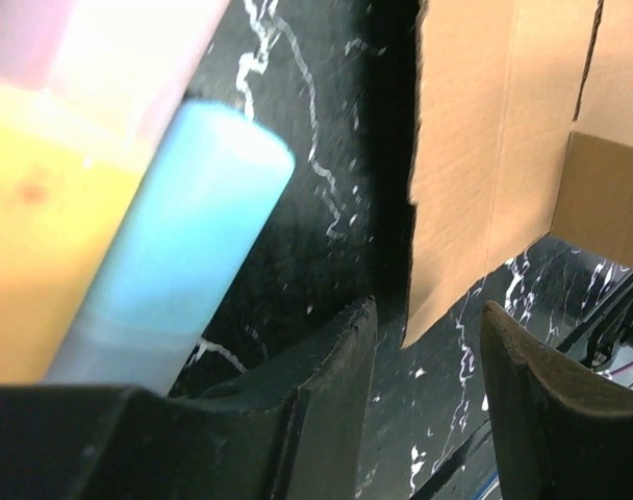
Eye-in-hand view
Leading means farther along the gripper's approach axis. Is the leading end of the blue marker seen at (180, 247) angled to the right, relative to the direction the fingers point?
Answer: yes
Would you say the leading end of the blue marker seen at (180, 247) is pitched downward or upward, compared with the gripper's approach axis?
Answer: up
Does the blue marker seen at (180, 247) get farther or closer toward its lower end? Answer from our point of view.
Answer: farther
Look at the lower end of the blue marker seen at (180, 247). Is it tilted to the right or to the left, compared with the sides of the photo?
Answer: left
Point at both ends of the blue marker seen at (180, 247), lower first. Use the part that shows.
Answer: (102, 395) and (249, 118)
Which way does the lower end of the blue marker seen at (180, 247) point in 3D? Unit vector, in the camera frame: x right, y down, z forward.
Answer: x=-0.46, y=0.88, z=0.14
